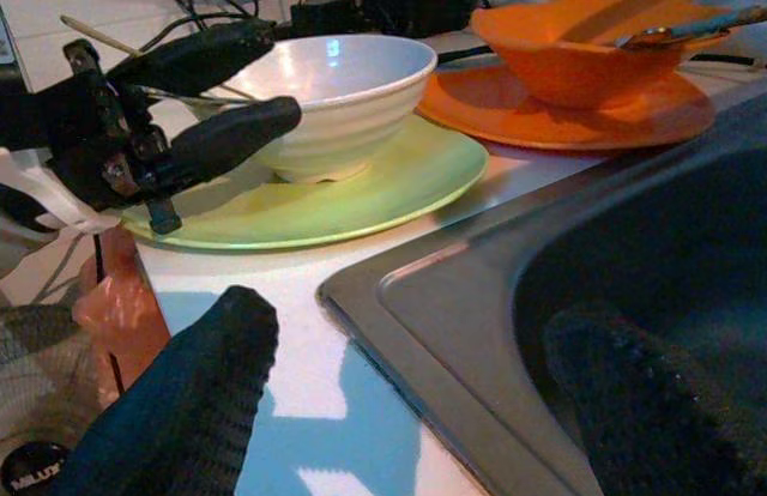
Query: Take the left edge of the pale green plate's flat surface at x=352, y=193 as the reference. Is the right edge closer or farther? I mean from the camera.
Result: closer
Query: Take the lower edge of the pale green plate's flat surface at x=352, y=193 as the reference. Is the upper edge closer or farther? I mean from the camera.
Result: farther
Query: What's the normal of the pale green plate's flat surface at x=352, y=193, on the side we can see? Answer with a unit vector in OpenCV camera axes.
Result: [-0.12, -0.84, -0.53]
